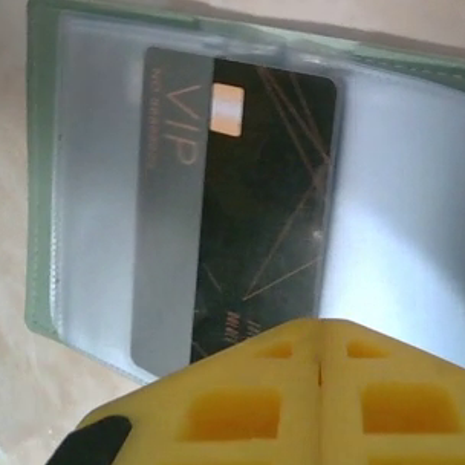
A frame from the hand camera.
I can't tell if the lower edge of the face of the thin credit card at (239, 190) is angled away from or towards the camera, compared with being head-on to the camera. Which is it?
Away from the camera.

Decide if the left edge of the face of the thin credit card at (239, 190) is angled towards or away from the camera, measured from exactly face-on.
Away from the camera.

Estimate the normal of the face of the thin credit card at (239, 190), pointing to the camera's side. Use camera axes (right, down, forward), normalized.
[-0.62, 0.26, -0.74]

